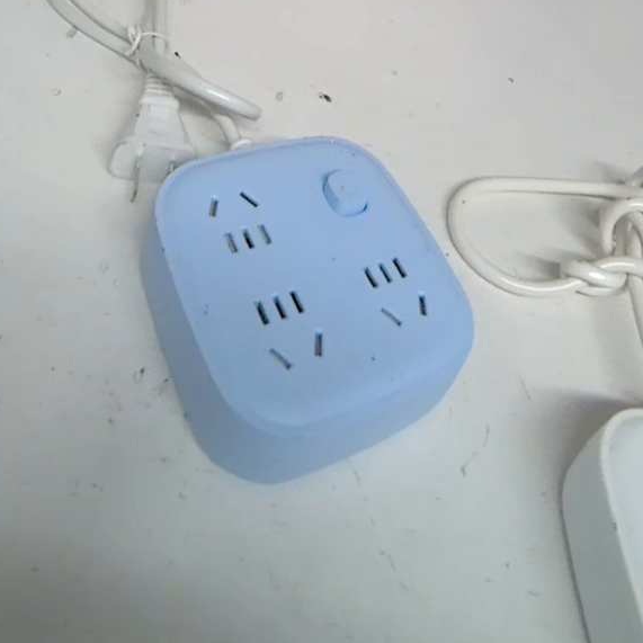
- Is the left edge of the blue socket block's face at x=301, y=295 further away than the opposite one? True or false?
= False.
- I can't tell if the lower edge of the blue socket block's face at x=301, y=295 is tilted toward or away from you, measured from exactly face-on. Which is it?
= Toward.
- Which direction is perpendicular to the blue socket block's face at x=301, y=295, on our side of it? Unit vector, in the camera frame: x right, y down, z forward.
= x=0.29, y=-0.52, z=-0.80
